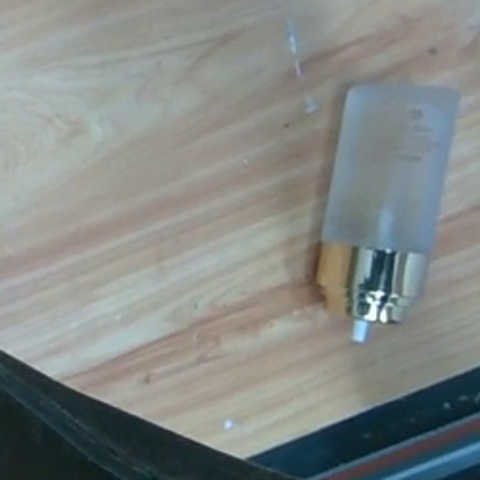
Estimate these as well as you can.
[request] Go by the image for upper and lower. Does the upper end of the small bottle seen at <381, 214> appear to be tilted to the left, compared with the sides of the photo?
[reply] no
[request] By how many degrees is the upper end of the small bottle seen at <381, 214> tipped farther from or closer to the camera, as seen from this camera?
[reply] closer by 2°
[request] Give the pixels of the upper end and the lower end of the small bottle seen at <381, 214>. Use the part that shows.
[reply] <400, 83> and <362, 341>
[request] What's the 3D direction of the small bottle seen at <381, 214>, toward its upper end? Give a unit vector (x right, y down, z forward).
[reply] (0.11, -0.99, -0.07)
